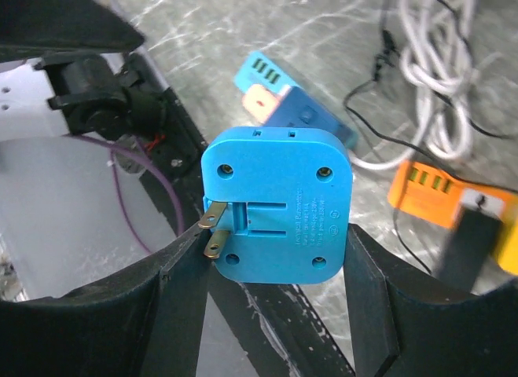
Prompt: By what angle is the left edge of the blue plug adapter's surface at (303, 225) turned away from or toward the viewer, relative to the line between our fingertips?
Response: 1° away from the viewer

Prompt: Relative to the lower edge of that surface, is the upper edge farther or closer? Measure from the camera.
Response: closer

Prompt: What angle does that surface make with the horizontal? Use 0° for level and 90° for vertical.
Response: 32°

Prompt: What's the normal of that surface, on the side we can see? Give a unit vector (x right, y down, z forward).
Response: [-0.11, 0.41, -0.90]

